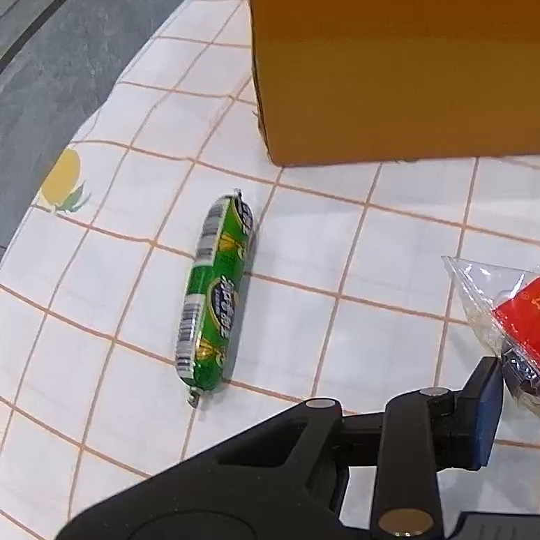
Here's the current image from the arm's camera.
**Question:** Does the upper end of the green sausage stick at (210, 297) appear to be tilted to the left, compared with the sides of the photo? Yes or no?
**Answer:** no

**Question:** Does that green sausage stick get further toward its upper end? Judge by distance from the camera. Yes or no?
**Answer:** yes

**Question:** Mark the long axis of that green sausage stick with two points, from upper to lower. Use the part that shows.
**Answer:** (235, 189) and (194, 407)

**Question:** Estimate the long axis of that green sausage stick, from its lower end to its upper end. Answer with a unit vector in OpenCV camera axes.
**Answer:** [0.16, -0.88, 0.45]

